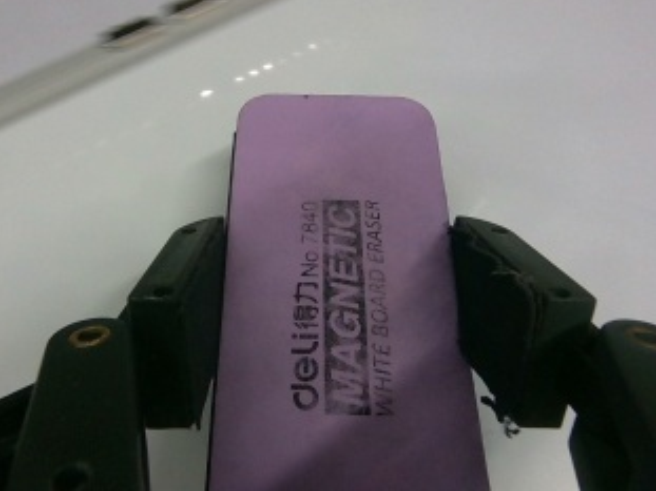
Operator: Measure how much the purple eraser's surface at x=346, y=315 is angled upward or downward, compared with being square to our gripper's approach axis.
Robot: 44° upward
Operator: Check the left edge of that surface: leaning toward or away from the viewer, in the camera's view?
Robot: Toward the viewer
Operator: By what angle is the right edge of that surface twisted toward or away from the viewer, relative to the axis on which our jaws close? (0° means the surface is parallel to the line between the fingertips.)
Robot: 2° away from the viewer
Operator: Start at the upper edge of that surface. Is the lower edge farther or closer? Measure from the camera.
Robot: Closer
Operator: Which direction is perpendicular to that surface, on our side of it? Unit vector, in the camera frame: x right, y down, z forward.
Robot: [0.10, -0.43, -0.90]
